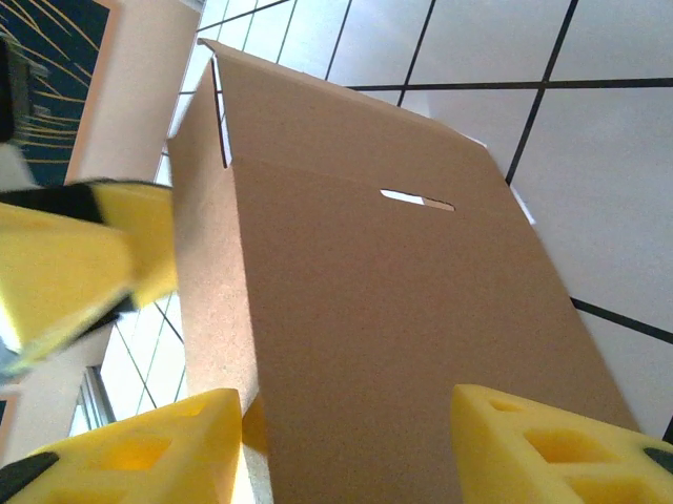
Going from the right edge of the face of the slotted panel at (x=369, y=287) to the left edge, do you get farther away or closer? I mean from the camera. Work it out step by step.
Normal (right, down, forward): [0.49, -0.56, -0.66]
Result: closer
